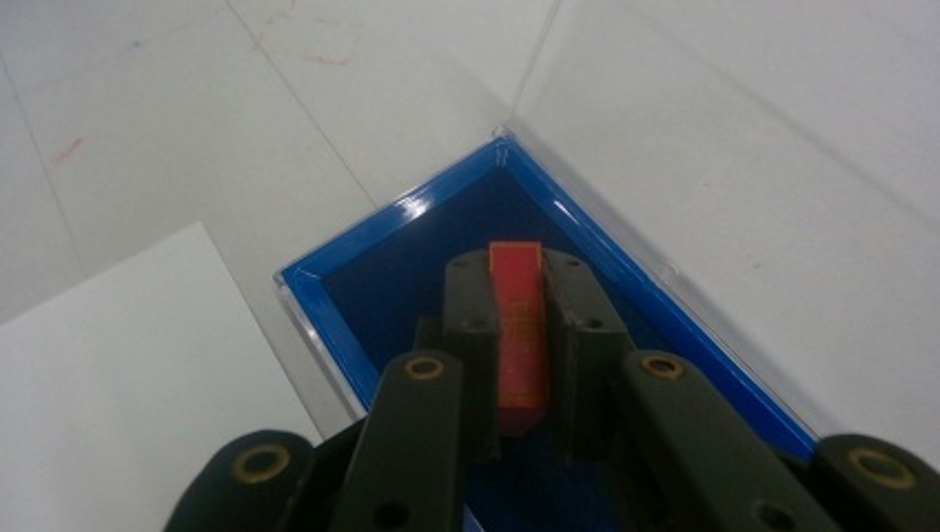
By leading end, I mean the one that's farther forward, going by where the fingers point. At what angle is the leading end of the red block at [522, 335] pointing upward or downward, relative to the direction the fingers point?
42° upward
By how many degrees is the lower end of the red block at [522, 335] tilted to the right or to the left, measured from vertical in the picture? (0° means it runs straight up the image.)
2° to the right
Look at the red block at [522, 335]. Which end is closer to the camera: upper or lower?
the lower end
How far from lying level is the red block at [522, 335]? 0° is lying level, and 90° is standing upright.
4°
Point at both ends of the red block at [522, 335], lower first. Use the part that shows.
[525, 435] and [518, 241]
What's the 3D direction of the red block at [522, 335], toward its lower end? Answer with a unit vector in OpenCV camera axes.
(-0.02, 0.87, -0.50)
